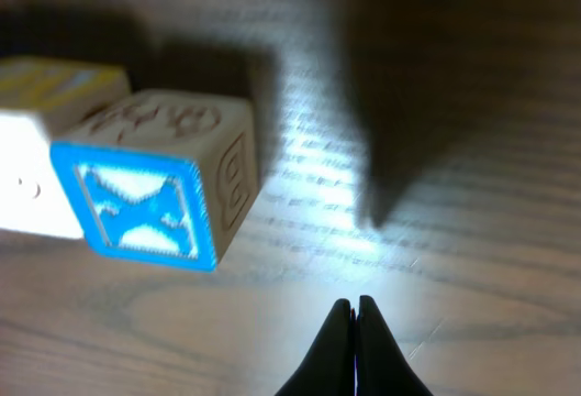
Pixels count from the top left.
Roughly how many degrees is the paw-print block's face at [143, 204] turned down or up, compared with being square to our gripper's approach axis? down by 10 deg
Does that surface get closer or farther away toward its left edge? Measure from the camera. farther away
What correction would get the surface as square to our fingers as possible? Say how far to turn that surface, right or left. turn it right by 4 deg
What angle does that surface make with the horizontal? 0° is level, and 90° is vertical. 3 deg
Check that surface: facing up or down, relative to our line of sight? down
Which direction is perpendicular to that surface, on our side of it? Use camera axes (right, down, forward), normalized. (-0.21, 0.57, -0.79)
